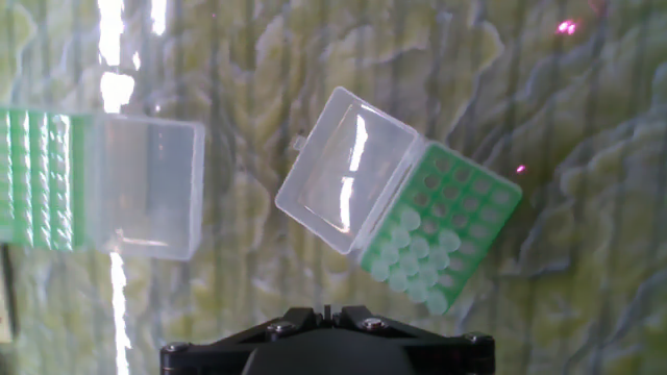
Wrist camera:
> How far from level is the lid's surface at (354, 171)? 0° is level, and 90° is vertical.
0 deg
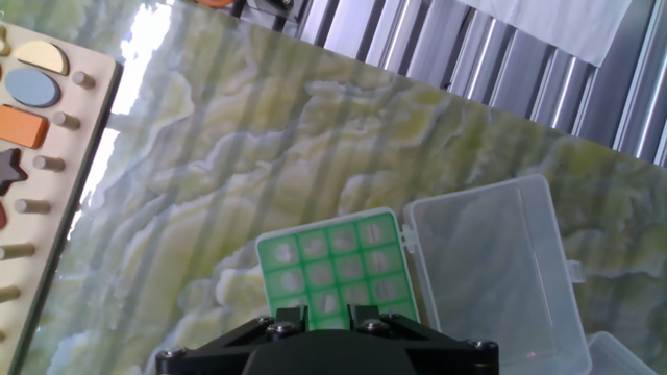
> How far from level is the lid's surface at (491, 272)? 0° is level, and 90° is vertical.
1 deg
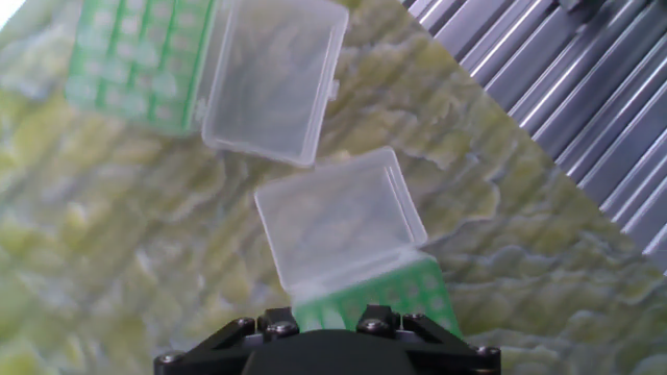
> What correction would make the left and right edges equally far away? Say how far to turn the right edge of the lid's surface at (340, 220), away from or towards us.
Turn it towards us by 8 deg
